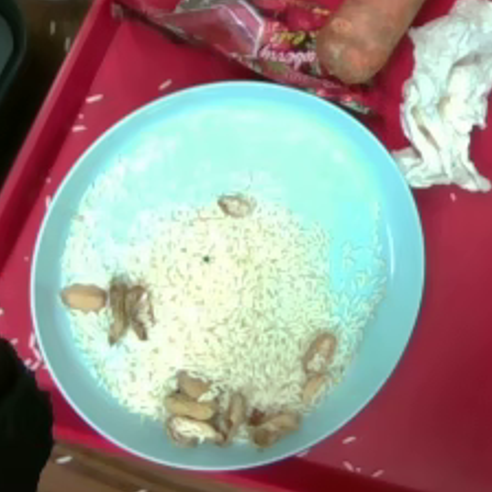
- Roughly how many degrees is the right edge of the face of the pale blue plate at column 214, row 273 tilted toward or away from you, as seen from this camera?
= away from me by 7 degrees
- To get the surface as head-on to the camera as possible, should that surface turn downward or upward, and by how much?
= turn it upward by 11 degrees
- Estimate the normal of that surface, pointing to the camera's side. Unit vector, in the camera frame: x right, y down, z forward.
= (0.17, 0.16, -0.97)
